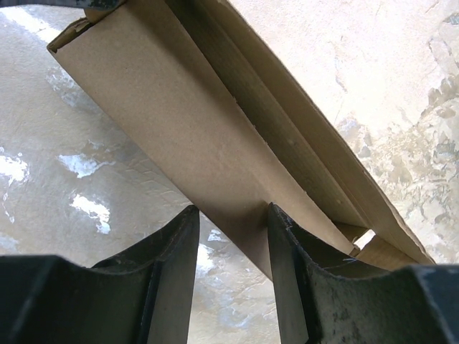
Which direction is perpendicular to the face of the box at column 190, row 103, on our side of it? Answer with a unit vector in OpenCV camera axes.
[0.38, 0.04, -0.92]
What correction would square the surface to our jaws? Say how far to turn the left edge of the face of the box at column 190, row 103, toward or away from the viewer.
Turn it 24° away from the viewer
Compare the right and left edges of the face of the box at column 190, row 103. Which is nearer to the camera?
The left edge
